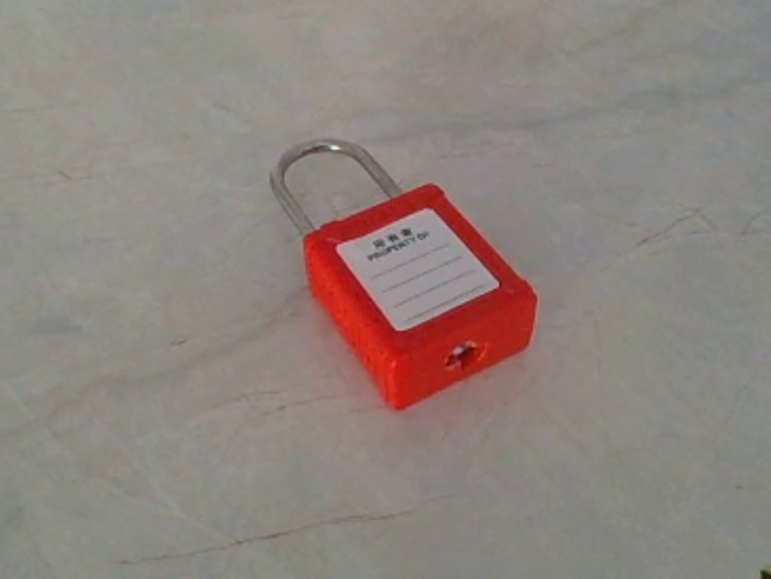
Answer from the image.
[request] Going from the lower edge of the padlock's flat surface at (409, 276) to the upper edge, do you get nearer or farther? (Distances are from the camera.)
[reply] farther
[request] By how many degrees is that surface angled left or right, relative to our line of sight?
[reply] 1 deg left
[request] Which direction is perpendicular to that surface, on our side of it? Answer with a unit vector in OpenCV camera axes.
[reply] x=-0.03, y=-0.63, z=-0.78
